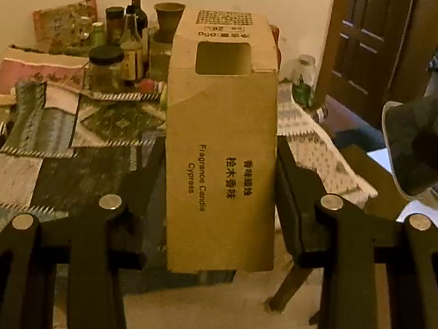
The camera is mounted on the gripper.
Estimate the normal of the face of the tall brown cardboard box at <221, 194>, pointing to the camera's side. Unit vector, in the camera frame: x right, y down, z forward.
(0.07, 0.24, -0.97)
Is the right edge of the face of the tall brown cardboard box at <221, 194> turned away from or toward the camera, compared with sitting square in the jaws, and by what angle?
4 degrees away
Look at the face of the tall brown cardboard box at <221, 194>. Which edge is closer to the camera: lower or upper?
upper
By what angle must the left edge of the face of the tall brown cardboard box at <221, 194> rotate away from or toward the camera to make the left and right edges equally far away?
turn it 5 degrees away from the camera
